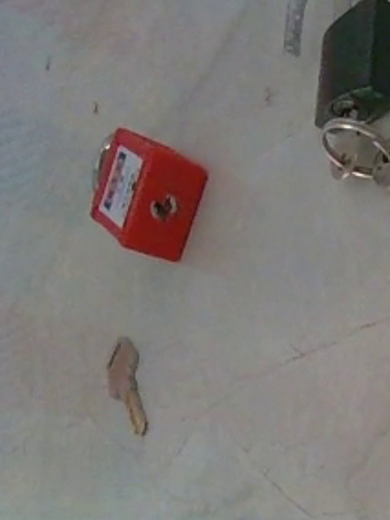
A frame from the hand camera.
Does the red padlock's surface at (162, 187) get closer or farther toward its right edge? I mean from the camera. Farther.
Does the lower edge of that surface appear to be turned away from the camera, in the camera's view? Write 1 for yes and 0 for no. 1
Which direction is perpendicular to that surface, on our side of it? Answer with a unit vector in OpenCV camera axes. (0.29, 0.24, -0.93)
